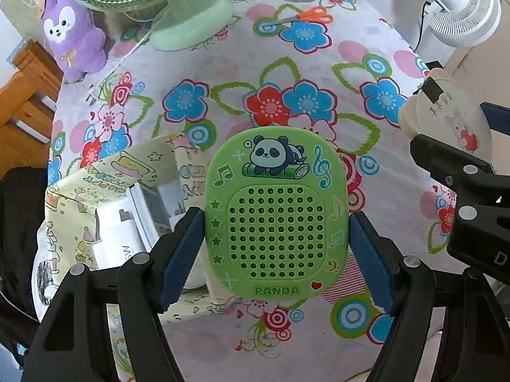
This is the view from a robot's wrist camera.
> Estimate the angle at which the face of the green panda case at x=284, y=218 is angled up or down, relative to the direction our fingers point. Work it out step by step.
Normal (right, down, forward): [-0.10, -0.03, -0.99]
Fingers: [0.07, -0.43, 0.90]
Result: up by 27 degrees
